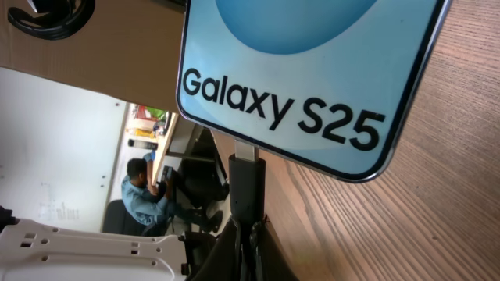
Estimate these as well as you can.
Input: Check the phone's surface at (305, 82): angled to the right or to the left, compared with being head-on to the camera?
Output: to the left
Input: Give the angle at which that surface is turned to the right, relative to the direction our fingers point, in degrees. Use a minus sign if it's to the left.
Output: -34
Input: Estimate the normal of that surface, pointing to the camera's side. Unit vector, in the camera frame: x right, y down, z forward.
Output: x=-0.54, y=0.09, z=-0.84
